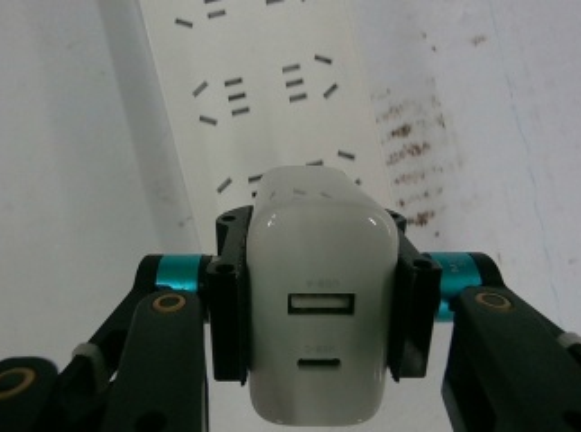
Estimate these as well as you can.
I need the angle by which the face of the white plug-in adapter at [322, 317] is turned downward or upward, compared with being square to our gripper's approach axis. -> upward by 3 degrees
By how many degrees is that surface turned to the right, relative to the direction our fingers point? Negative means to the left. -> 0
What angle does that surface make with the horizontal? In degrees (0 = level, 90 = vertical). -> 12 degrees
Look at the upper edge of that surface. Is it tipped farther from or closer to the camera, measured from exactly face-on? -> closer to the camera
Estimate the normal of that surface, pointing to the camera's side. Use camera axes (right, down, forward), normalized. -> (0.06, 0.25, -0.97)
